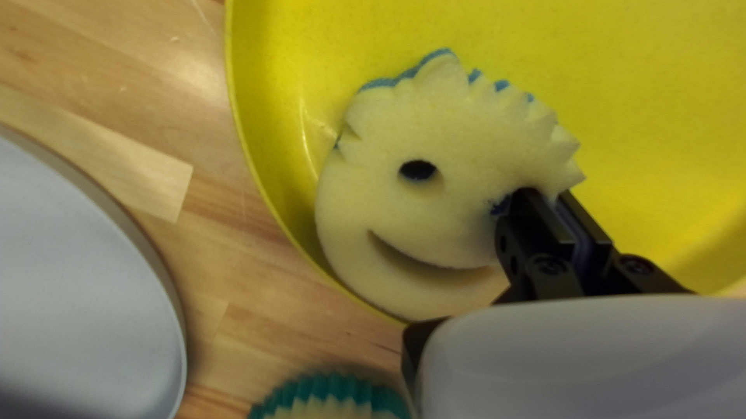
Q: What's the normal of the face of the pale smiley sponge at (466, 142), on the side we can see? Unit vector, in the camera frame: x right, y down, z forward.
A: [-0.16, 0.53, -0.83]
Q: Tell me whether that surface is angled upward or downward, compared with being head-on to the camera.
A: Down.
